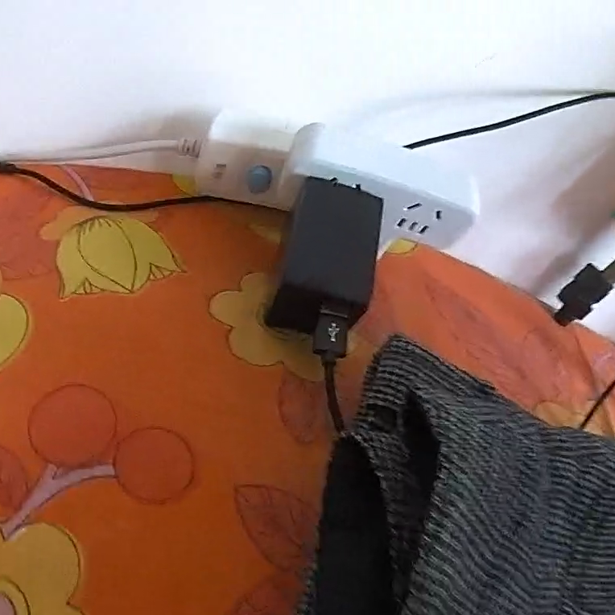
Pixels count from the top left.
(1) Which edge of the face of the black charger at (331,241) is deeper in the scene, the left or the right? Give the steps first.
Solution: Normal (right, down, forward): [0.27, -0.44, -0.85]
Result: Right.
